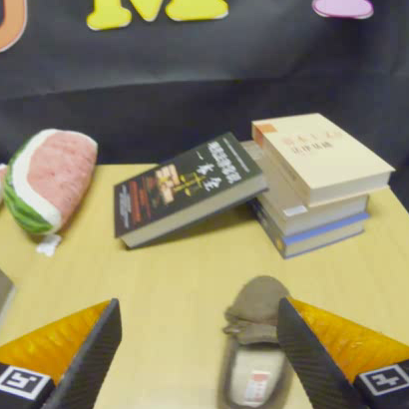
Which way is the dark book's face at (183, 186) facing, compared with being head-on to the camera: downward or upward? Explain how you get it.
Normal (right, down, forward): [-0.38, -0.63, -0.68]
Result: up

